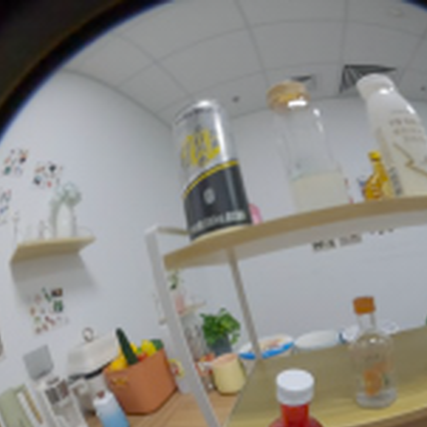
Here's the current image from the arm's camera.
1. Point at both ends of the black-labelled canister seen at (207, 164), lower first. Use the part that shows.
(224, 231) and (194, 102)
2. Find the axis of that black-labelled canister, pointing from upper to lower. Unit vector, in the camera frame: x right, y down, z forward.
[0.26, 0.92, -0.28]
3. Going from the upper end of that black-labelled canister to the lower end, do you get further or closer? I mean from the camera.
Closer
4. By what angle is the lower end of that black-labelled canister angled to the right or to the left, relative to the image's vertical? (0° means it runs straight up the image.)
To the right by 13 degrees
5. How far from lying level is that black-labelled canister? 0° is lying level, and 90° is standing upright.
87 degrees
